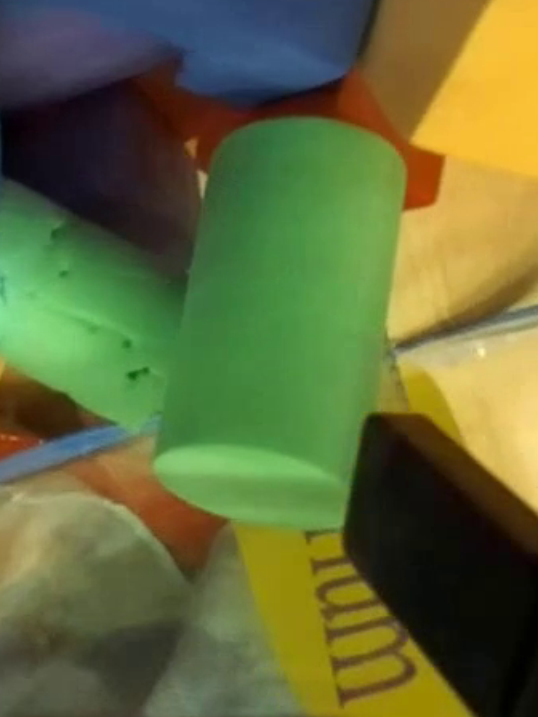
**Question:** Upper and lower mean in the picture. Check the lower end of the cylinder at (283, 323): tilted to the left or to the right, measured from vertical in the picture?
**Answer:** left

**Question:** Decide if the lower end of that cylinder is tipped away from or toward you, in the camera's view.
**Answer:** toward

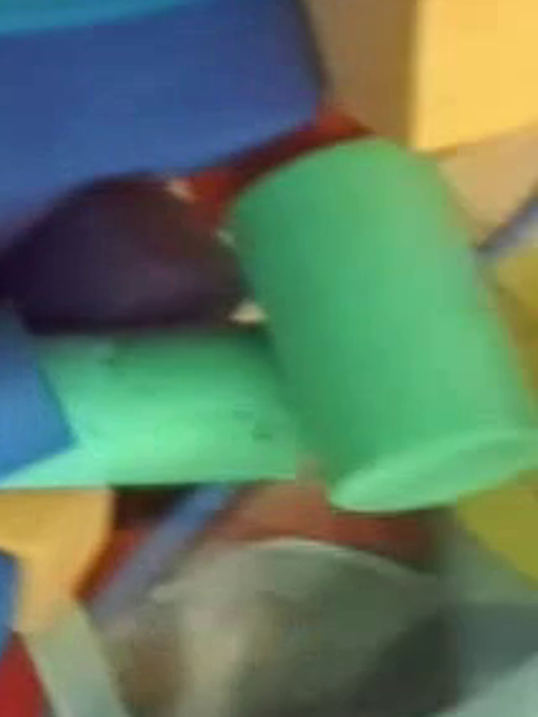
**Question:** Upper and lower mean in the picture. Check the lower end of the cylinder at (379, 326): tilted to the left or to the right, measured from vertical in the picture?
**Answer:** right

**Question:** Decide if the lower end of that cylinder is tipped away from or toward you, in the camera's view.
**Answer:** toward

